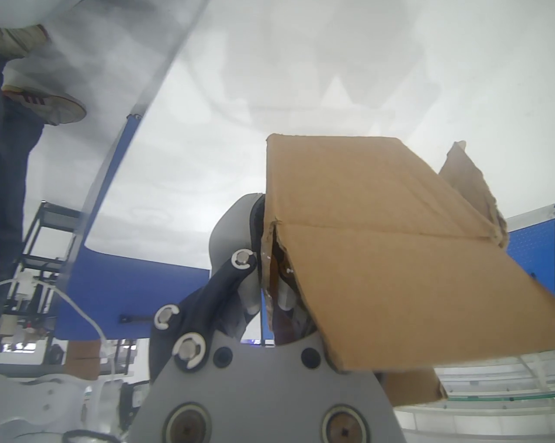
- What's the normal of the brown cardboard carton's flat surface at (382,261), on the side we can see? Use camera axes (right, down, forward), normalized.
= x=0.06, y=-0.63, z=-0.77
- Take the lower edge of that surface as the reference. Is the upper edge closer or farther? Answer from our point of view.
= farther
